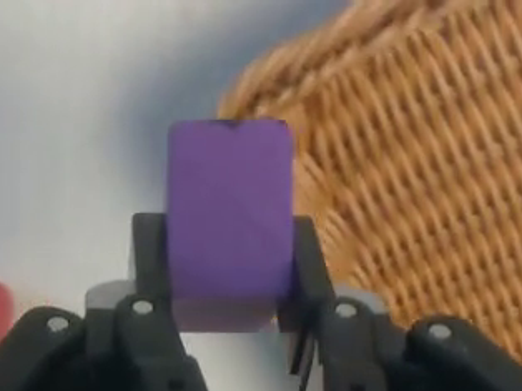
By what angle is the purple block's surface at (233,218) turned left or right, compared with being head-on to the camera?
Right by 8°
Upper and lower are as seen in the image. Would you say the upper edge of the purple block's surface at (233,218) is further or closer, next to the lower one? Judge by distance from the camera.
Further
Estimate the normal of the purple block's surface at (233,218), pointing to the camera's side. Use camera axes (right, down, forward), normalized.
[0.15, -0.29, -0.94]
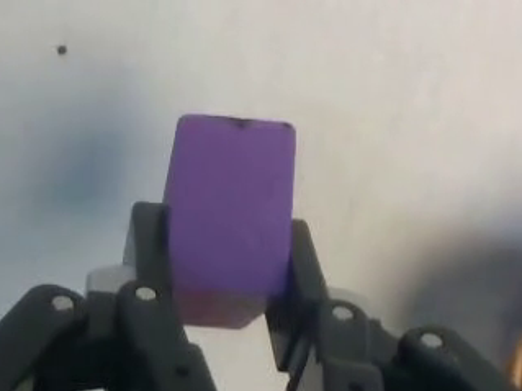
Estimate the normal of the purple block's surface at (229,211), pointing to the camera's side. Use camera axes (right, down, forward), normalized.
[0.19, -0.39, -0.90]
